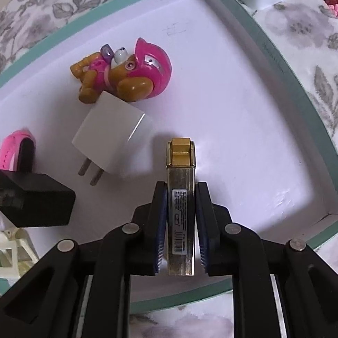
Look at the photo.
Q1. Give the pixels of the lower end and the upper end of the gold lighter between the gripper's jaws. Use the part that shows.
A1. column 182, row 275 and column 179, row 138

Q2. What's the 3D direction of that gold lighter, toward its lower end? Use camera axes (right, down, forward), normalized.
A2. (0.02, 1.00, -0.04)

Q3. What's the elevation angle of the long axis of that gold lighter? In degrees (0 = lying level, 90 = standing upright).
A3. 4 deg

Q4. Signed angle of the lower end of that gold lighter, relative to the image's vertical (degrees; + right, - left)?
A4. 1

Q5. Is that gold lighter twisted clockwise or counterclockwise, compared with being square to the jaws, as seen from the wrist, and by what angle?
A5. counterclockwise by 2 deg

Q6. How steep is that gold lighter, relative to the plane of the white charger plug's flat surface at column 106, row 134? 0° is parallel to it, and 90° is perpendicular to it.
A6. 2 deg

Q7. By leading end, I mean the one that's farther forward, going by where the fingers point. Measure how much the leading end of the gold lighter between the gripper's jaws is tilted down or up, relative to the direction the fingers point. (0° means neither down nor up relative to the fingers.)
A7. up by 63 deg

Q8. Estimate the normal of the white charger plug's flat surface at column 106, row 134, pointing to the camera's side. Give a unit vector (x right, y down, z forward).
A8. (-0.18, -0.08, -0.98)

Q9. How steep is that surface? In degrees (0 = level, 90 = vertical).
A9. 2 deg

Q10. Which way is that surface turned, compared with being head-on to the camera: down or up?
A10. up

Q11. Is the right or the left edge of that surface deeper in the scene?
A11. left

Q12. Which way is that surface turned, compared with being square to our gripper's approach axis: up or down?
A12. up

